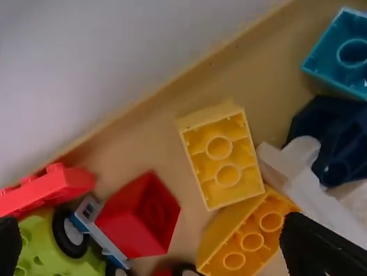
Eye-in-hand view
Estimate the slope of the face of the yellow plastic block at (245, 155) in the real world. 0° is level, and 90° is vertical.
7 deg
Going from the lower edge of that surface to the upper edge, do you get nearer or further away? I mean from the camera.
Nearer
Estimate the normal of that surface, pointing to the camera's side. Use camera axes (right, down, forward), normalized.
(0.01, 0.32, -0.95)
